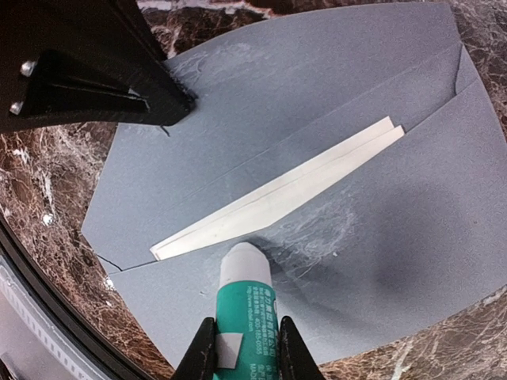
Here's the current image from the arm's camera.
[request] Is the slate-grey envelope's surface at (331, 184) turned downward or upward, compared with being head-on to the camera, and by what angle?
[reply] down by 11 degrees
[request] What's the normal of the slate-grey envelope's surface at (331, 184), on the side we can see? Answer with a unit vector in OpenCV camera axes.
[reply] [-0.25, 0.22, -0.94]
